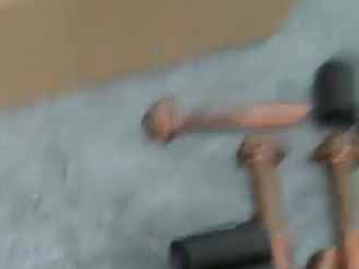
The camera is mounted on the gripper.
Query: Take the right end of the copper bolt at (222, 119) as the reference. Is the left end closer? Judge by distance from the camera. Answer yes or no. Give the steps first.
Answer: Ends: left (143, 123); right (310, 115)
Axis, right to left (right, down, forward): (-0.91, 0.01, -0.42)
Result: yes
